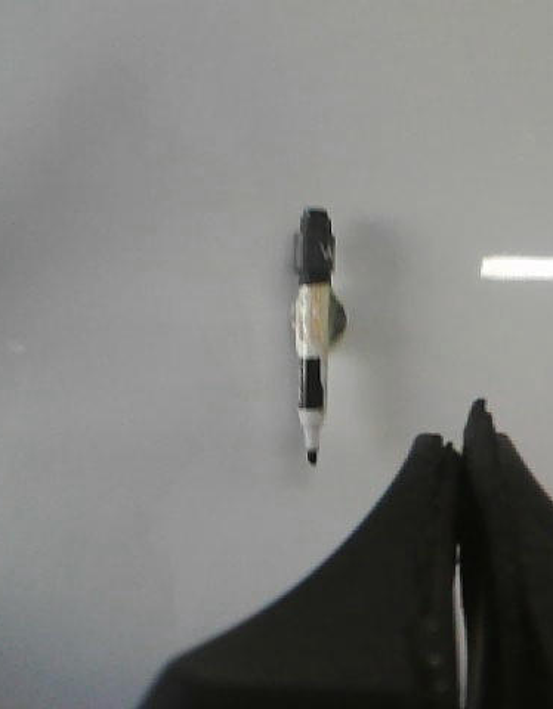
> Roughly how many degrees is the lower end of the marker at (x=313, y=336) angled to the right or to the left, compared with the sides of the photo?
1° to the left
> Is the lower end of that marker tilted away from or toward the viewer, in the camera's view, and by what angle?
0°
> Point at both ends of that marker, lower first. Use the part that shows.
(x=311, y=464) and (x=314, y=208)
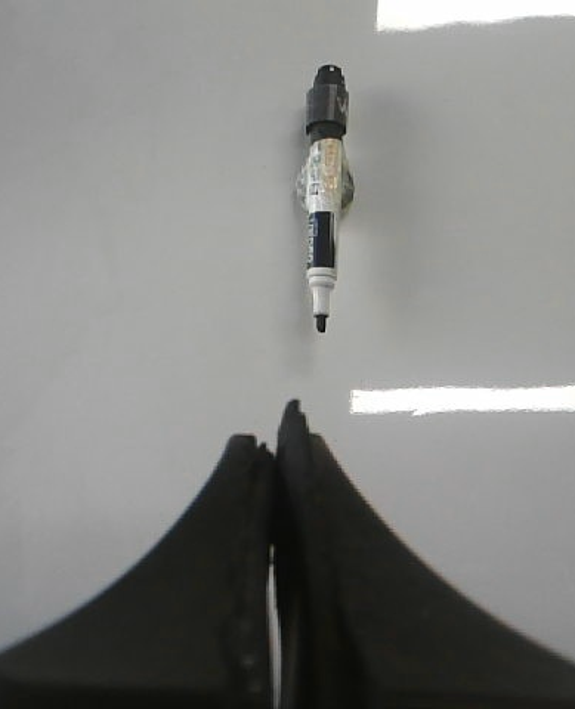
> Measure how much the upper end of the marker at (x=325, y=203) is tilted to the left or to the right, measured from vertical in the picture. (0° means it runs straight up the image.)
2° to the right
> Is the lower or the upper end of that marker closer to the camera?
the lower end
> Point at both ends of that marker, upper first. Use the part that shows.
(x=330, y=65) and (x=320, y=331)
